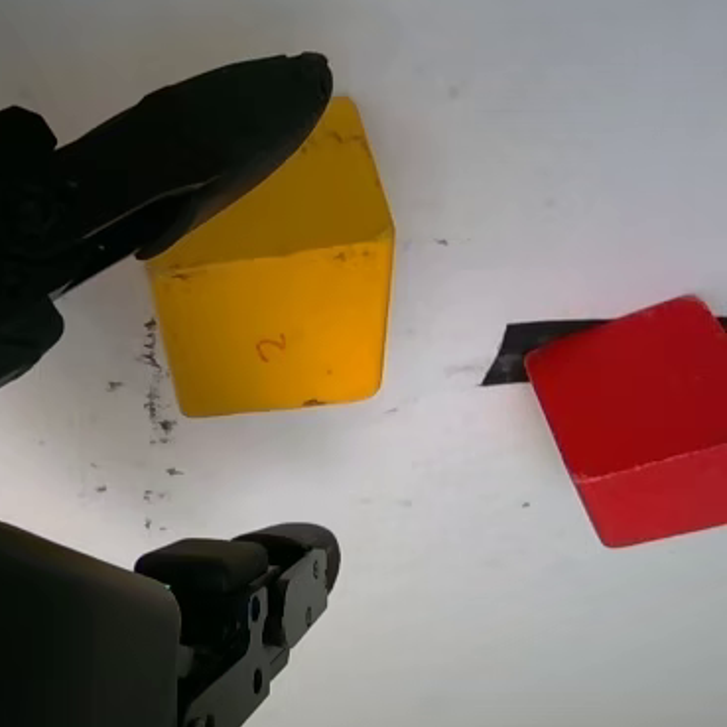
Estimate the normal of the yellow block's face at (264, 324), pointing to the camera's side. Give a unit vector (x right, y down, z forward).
x=0.18, y=0.73, z=-0.66

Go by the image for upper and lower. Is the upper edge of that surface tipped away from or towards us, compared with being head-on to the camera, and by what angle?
towards us by 44°

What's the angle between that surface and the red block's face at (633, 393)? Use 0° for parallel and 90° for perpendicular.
89°

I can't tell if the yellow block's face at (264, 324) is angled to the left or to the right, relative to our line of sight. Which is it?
to the right

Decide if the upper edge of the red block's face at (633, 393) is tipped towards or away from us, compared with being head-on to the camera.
away from us

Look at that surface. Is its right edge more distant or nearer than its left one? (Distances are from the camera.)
nearer

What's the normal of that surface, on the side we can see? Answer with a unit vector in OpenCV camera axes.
x=-0.35, y=-0.56, z=-0.75

